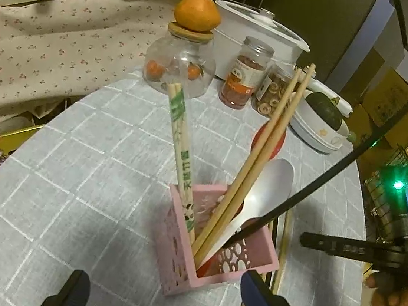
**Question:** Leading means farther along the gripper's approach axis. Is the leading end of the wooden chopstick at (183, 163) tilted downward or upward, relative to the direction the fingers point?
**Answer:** downward

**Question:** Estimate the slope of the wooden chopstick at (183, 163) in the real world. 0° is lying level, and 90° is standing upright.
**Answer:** 60°

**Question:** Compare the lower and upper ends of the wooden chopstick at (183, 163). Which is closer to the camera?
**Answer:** the upper end

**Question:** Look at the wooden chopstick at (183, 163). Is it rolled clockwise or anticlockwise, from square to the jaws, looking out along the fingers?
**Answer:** anticlockwise

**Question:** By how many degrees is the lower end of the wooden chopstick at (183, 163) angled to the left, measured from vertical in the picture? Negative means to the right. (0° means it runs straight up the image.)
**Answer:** -6

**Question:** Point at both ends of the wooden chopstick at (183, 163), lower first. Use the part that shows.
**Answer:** (190, 243) and (174, 83)

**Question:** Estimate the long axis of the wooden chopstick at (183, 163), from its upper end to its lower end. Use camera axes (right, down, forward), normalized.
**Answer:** [0.04, 0.90, 0.44]

